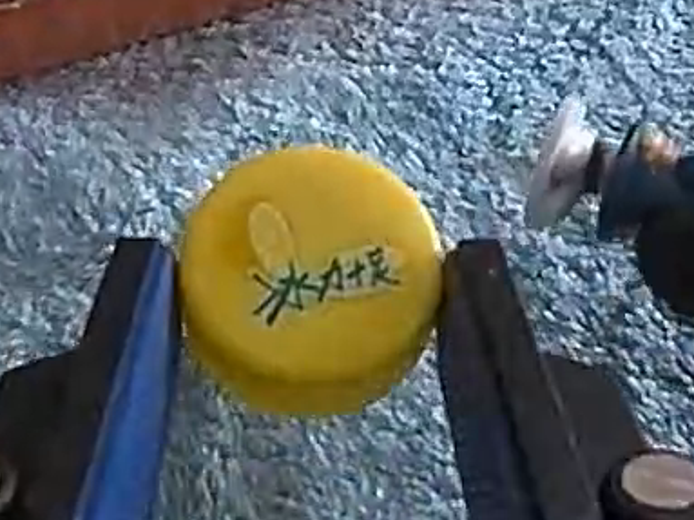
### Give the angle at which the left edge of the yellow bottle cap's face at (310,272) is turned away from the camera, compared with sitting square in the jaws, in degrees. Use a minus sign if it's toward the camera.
-2

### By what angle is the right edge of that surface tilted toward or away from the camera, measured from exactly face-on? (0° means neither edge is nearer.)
away by 4 degrees

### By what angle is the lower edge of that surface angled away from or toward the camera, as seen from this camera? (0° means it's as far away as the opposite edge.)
toward by 23 degrees

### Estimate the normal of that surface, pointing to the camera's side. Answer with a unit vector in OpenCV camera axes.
(0.09, -0.40, -0.91)

